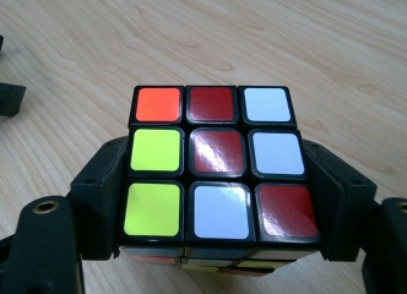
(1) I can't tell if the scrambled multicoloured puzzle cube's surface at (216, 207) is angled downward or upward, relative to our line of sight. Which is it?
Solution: Up
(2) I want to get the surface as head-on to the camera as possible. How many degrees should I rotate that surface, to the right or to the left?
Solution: Turn it left by 5 degrees
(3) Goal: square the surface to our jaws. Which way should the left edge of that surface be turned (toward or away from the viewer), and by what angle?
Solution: Turn it toward the viewer by 1 degree
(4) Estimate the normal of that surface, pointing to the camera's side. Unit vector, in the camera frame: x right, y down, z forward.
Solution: [0.04, -0.50, -0.87]
